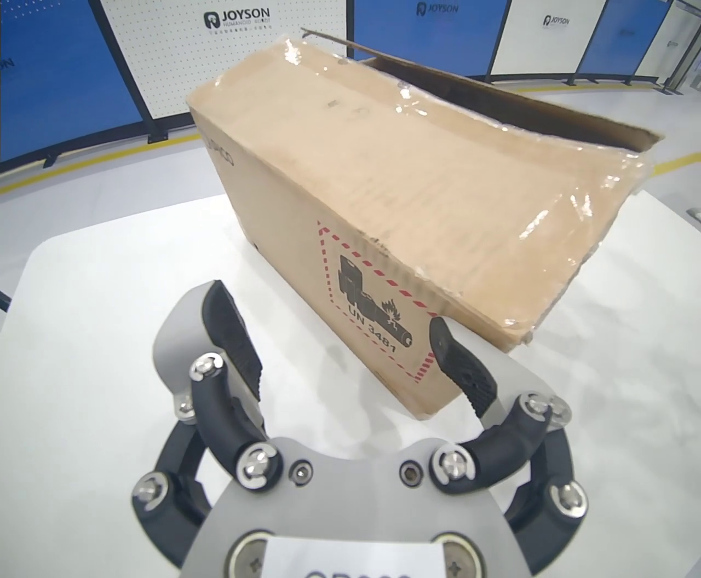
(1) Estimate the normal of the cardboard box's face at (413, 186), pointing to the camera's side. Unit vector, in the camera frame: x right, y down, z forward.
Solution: (-0.12, -0.44, -0.89)
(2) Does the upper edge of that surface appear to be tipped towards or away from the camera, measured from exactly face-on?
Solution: away from the camera
